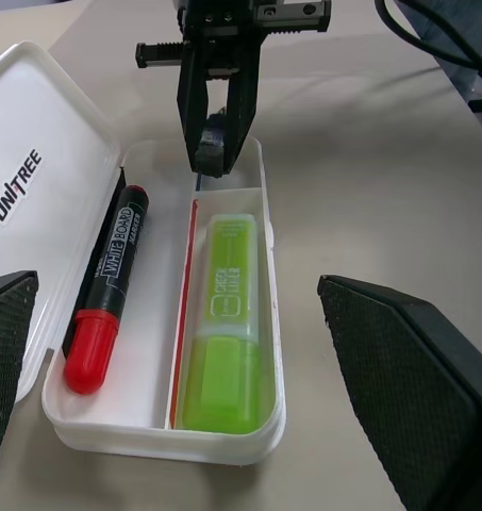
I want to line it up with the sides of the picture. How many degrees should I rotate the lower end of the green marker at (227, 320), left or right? Turn it 5° right.
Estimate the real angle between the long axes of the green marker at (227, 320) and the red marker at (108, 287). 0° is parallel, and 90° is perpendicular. 2°.
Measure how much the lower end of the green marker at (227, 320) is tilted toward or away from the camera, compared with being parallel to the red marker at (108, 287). 2° toward the camera.
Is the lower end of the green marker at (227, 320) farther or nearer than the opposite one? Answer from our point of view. Nearer.
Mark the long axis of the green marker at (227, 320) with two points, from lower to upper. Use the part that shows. (217, 433) and (236, 213)
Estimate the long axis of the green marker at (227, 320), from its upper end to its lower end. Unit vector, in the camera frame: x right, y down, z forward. [-0.05, 0.70, -0.71]
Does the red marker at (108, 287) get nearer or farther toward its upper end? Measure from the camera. Farther.
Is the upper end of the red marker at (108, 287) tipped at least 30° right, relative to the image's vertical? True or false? False.
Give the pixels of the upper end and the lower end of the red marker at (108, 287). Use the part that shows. (138, 186) and (77, 393)
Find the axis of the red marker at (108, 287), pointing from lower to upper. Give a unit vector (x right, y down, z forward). [0.02, -0.73, 0.69]
